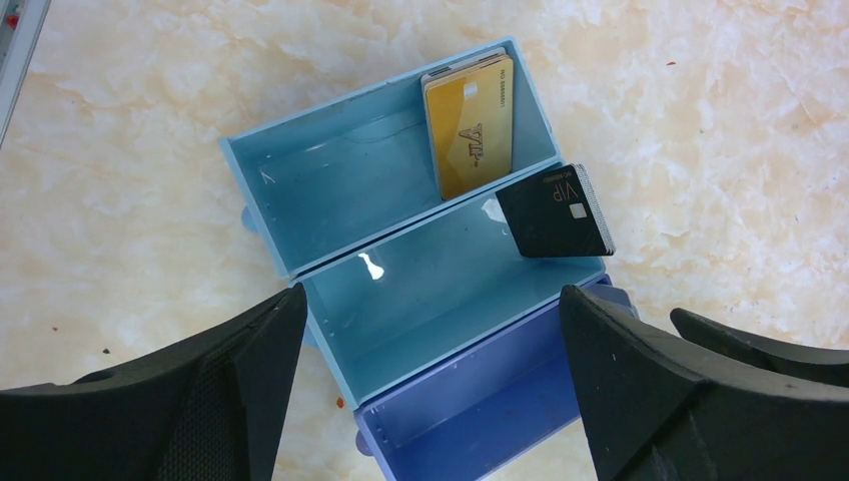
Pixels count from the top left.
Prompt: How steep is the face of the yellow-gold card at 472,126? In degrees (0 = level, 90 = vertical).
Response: 42°.

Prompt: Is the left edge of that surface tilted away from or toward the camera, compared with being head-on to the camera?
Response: Toward.

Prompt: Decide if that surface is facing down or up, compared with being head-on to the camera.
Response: Down.

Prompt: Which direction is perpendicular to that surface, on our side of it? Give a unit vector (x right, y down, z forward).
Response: [0.50, 0.58, -0.64]

